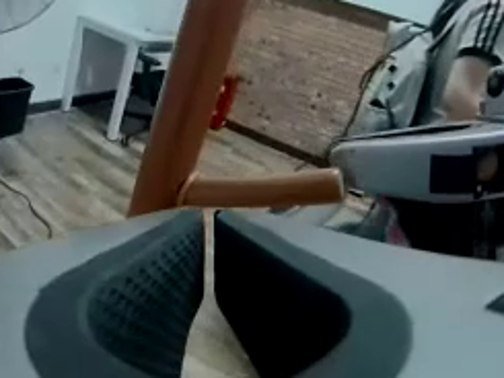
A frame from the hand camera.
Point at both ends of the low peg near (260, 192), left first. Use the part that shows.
(178, 193) and (344, 186)

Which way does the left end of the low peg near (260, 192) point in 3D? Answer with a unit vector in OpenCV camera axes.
x=-0.95, y=0.04, z=0.30

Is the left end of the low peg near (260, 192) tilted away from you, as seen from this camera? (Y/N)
Y

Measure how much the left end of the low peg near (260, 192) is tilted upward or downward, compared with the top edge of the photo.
Down by 2 deg

